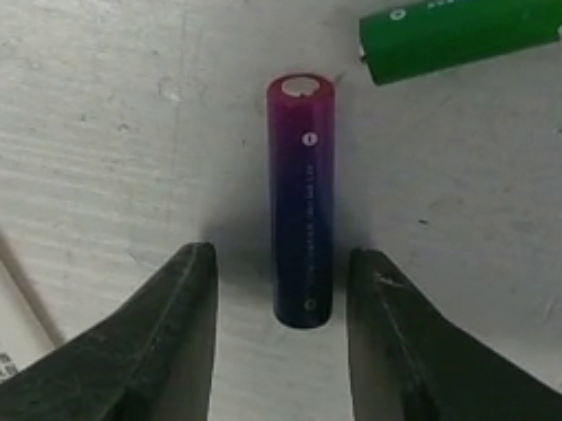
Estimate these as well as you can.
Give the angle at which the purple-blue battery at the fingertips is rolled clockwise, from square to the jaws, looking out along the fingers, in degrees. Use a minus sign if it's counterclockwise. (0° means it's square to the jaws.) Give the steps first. Ends: upper (299, 73); lower (302, 327)
Axis, lower to upper (right, down, forward): [-0.02, -0.84, -0.55]
Fingers: [0.01, -0.80, 0.60]
Result: -1
